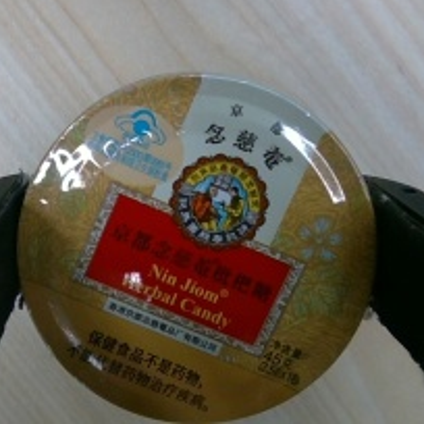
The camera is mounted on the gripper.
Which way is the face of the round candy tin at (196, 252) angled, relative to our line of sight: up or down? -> down
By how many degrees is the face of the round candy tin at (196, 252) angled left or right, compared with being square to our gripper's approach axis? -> 1 degree left
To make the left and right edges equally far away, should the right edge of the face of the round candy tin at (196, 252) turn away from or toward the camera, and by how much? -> turn it 5 degrees toward the camera
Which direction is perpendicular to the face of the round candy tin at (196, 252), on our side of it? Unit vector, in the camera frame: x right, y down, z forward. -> [0.12, 0.20, -0.97]
